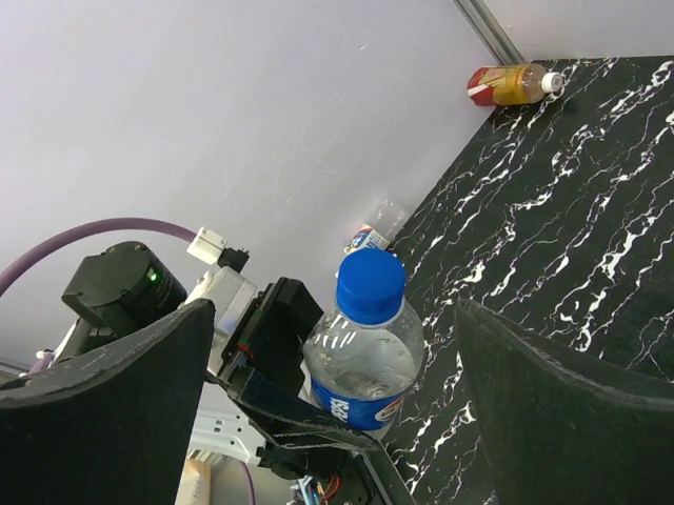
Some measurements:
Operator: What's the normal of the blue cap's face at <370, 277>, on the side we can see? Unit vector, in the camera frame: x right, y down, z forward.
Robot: (-0.11, -0.56, -0.82)
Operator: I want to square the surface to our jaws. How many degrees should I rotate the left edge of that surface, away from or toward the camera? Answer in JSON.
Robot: {"turn": "toward", "degrees": 5}
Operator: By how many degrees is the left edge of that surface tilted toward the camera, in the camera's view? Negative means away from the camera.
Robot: -3
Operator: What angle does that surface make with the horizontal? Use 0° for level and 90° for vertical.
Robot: 40 deg.
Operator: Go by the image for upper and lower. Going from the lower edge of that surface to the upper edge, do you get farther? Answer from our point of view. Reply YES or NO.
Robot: YES
